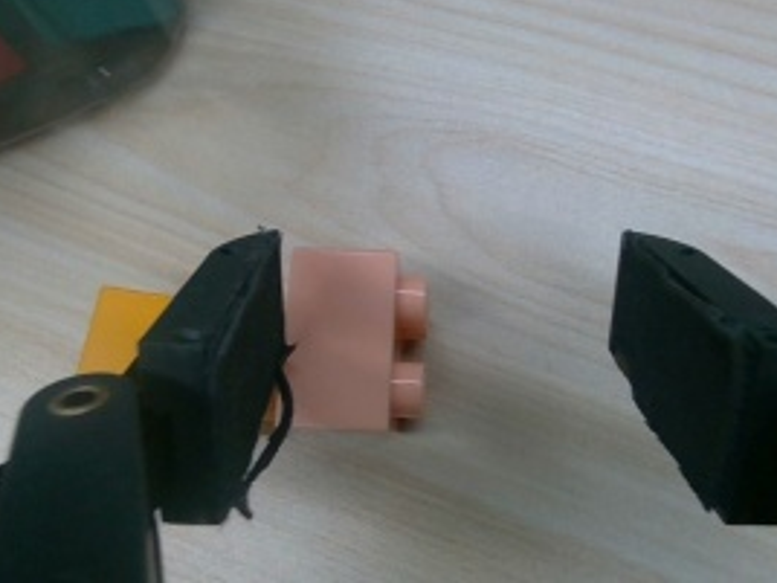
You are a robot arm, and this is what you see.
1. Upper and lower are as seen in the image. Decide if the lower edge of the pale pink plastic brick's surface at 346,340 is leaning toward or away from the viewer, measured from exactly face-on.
Toward the viewer.
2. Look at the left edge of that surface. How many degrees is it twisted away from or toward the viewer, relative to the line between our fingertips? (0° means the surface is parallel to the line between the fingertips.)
4° away from the viewer.
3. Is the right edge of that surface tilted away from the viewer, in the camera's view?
Nope.
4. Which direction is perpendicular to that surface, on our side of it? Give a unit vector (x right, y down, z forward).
(-0.08, -0.22, -0.97)
